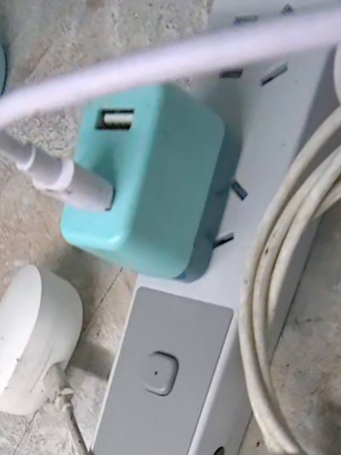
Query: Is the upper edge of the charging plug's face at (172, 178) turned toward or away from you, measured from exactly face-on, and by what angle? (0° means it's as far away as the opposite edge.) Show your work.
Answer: Normal (right, down, forward): x=0.78, y=0.11, z=-0.61
Result: Toward me by 6°
